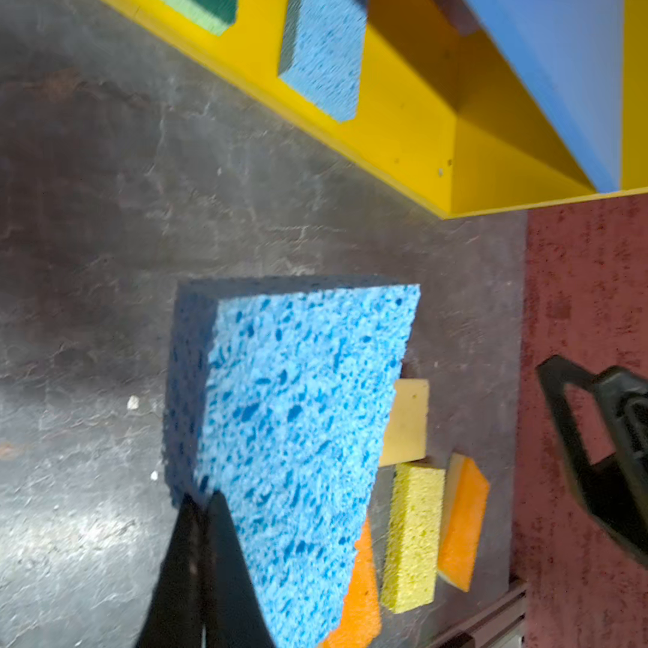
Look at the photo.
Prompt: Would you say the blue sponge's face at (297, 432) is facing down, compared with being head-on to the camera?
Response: Yes

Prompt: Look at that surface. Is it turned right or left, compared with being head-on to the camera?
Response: Right

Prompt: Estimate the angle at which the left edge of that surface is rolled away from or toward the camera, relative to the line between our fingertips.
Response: Toward by 34 deg

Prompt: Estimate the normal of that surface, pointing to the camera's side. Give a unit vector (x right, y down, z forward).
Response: (0.76, 0.30, -0.57)

